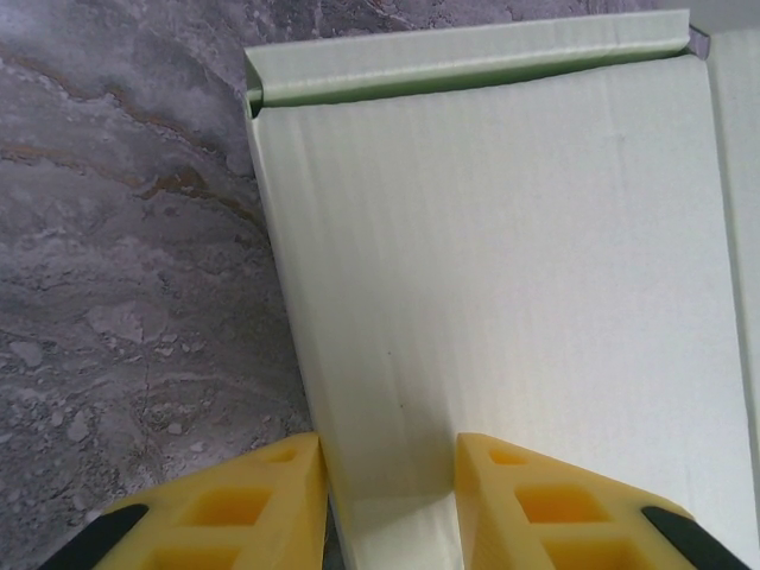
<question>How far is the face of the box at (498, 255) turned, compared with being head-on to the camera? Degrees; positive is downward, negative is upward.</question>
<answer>0</answer>
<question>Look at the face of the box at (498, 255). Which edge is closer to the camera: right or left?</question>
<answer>The left edge.</answer>
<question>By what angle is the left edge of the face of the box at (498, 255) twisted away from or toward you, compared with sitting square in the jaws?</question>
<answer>Toward me by 21 deg.</answer>
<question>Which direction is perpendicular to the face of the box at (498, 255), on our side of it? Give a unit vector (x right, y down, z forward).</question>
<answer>(0.33, 0.05, -0.94)</answer>
